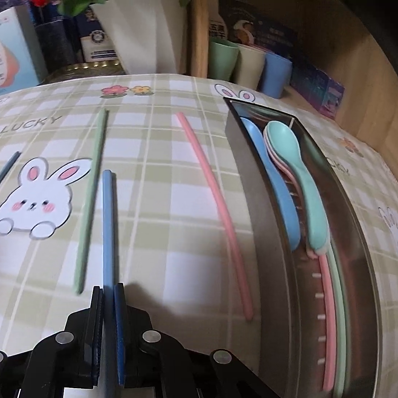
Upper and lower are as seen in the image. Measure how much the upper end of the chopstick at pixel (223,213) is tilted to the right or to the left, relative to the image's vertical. Left by 19 degrees.
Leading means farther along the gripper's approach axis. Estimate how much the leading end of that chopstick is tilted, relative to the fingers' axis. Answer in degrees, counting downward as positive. -45
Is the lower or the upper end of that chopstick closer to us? Lower.
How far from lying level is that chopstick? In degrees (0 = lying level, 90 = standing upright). 1 degree.
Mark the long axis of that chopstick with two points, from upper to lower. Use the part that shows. (179,112) and (250,320)
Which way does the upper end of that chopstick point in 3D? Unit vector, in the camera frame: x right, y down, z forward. [-0.23, -0.75, 0.61]
